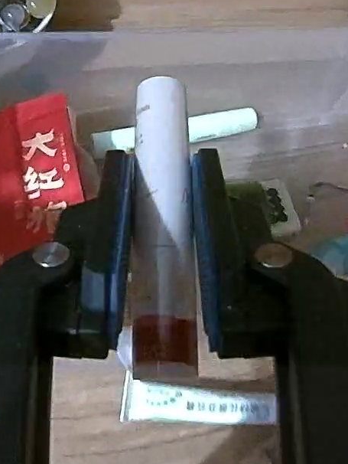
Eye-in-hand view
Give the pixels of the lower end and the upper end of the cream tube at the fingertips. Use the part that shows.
(165, 379) and (161, 76)

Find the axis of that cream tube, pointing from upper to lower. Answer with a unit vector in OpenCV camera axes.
[0.02, 0.92, -0.40]

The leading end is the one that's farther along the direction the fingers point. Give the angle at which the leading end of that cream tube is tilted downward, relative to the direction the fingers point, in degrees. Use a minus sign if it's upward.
-29

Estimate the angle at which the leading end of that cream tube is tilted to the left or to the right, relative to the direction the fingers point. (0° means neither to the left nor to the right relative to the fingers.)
0 deg.

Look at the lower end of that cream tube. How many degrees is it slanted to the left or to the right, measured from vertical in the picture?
Right by 1 deg.

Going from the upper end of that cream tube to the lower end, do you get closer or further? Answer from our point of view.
Closer.

